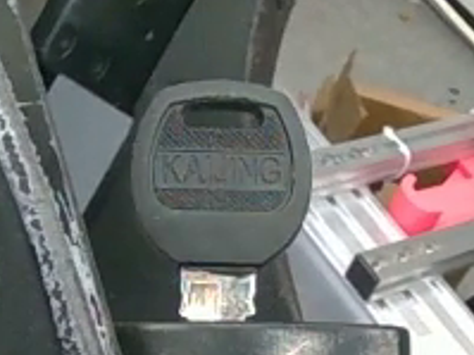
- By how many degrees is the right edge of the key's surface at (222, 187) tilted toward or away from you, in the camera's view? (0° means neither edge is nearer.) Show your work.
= Normal (right, down, forward): [-0.04, -0.27, -0.96]
Result: 3 degrees toward
